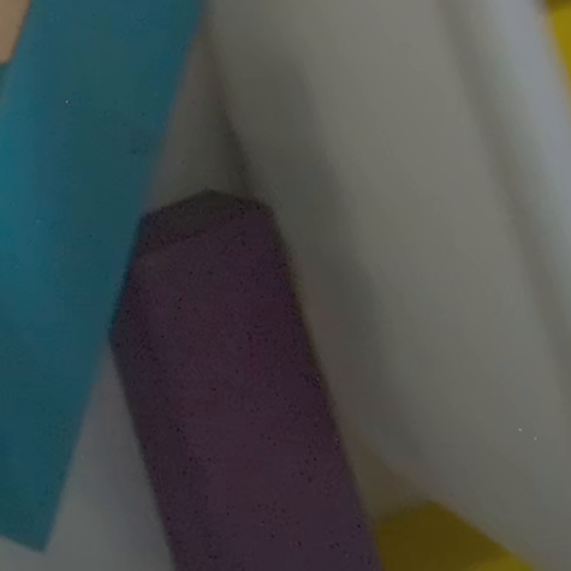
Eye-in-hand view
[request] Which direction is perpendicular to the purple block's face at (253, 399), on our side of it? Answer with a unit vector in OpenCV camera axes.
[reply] x=0.60, y=0.27, z=-0.75
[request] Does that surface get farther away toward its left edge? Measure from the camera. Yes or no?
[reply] No.
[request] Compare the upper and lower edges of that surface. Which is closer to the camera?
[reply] Upper.
